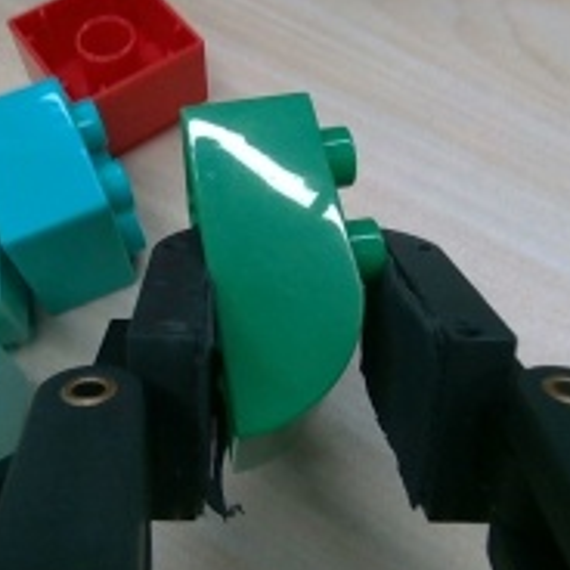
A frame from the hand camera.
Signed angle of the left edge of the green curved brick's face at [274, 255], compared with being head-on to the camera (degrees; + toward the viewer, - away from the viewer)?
1

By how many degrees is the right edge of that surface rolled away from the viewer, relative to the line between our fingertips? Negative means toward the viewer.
-3

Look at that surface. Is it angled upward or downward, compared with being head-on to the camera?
upward

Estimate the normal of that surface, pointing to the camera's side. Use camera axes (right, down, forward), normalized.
[0.03, -0.17, -0.98]

